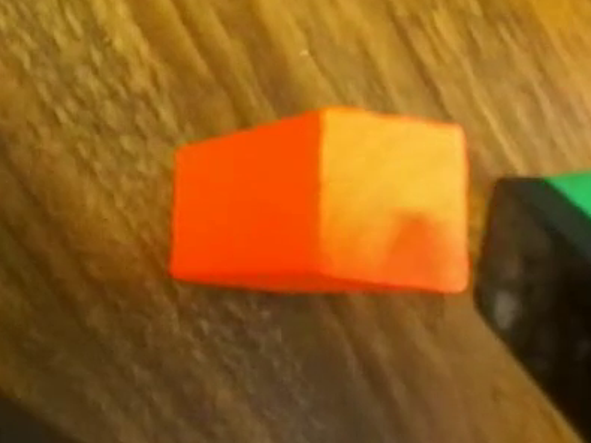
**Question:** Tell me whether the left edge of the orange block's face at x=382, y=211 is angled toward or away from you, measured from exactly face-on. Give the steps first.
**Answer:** Normal (right, down, forward): [0.51, -0.07, -0.86]
Result: Toward.

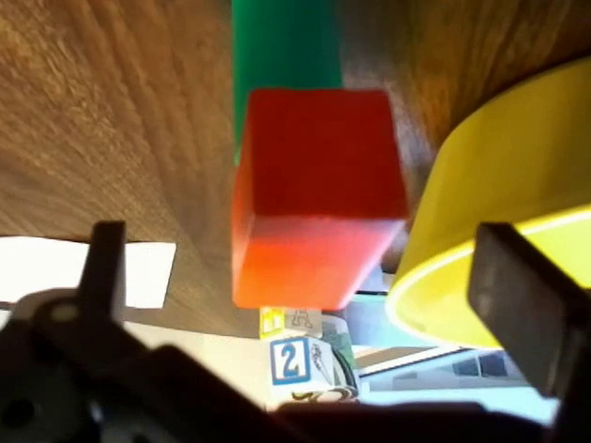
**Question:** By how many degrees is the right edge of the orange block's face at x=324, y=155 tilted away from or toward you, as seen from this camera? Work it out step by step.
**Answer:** Normal (right, down, forward): [0.11, -0.44, -0.89]
Result: Away by 9 deg.

